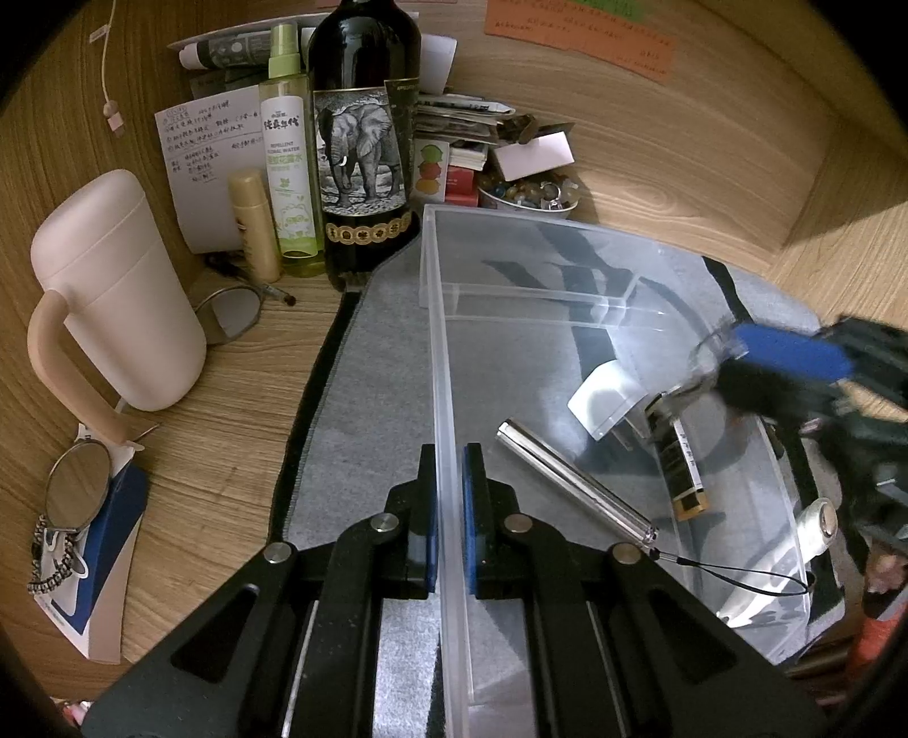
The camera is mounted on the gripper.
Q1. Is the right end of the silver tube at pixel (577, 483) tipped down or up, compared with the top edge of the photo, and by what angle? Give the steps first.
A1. Ends: right (654, 540); left (500, 425)
Result: down by 37°

